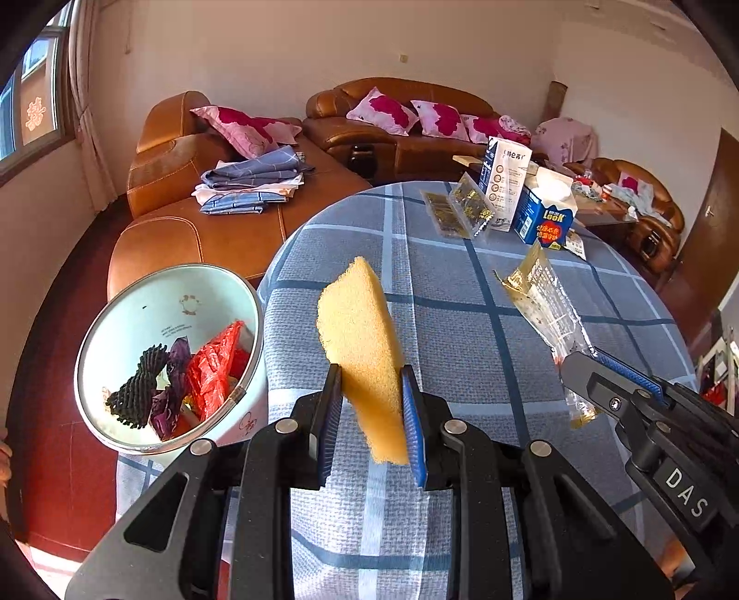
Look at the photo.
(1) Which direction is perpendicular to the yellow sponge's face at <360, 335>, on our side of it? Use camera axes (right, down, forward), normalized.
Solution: (-0.29, -0.21, -0.93)
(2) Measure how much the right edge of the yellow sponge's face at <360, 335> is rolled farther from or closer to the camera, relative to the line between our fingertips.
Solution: 17° closer.
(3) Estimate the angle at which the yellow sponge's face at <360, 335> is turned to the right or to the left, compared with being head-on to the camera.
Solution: 19° left.
